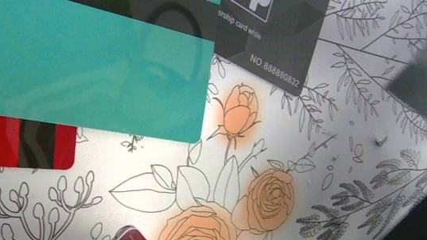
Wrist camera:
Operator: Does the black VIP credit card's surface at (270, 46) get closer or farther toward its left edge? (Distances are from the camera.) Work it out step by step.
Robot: Normal (right, down, forward): x=0.66, y=-0.03, z=-0.75
Result: Closer
